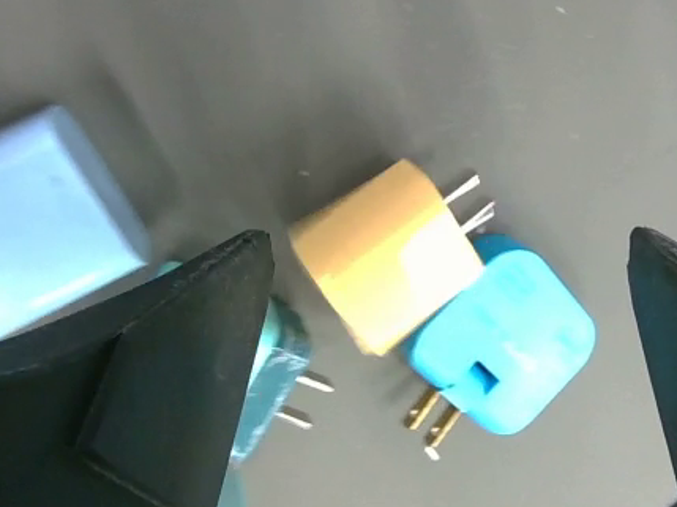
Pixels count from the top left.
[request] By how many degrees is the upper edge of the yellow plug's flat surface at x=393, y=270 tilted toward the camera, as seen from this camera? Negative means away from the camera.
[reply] 25
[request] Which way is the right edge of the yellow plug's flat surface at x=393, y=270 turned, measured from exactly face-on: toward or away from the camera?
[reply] Away
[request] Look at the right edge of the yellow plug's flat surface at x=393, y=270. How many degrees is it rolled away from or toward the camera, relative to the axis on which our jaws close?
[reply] Away by 25 degrees
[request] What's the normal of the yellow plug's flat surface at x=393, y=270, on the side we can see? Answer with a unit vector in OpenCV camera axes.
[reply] [0.26, 0.38, -0.89]
